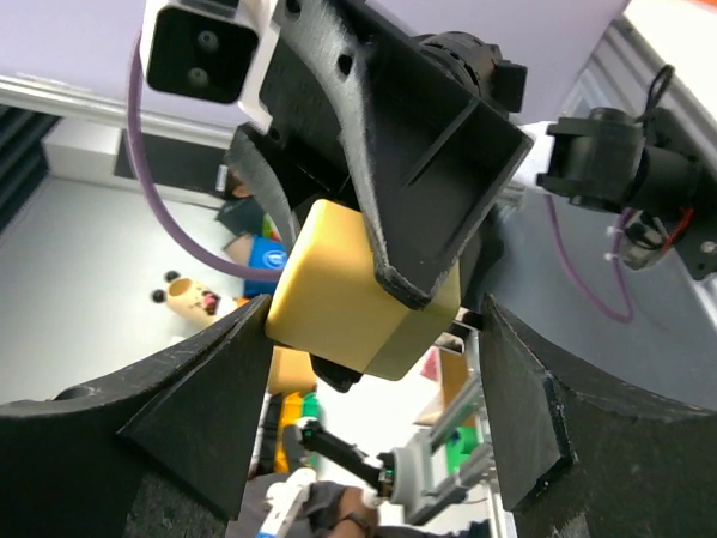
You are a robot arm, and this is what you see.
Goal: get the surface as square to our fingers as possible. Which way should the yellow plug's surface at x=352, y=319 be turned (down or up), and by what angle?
turn it 17° down
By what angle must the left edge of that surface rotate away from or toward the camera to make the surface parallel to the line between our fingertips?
turn it 3° toward the camera
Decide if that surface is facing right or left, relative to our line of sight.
left
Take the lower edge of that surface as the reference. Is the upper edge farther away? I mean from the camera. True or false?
false
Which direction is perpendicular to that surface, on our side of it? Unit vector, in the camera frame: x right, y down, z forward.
[-0.12, 0.58, -0.81]
